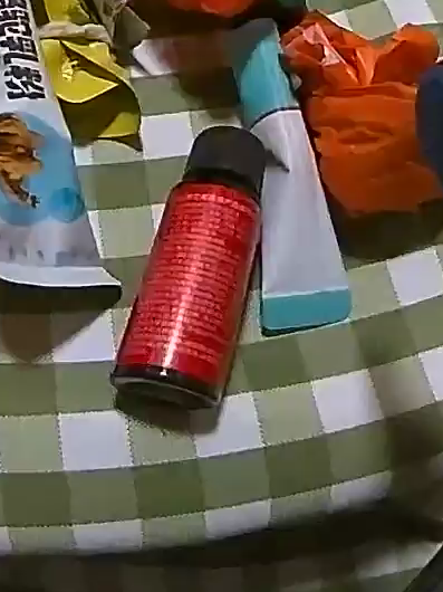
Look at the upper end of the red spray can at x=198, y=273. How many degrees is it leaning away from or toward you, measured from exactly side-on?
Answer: Away by 26 deg
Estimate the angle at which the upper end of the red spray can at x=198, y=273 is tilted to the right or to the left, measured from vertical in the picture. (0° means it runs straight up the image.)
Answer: Right by 14 deg
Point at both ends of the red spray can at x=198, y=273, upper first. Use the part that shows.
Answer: x=232, y=126 and x=160, y=418
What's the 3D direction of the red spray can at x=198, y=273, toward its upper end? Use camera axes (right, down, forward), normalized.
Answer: [0.17, -0.90, 0.40]
